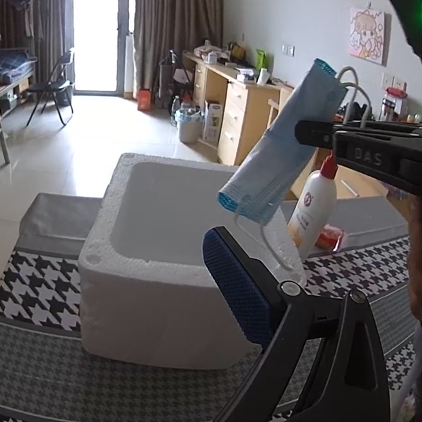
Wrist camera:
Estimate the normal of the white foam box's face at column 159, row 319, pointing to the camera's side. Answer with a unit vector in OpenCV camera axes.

[0.09, 0.61, -0.79]

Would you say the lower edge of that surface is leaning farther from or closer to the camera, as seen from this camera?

Farther from the camera.

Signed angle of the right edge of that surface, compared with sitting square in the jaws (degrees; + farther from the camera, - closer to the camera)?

-17

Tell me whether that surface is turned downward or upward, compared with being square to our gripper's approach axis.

Downward.

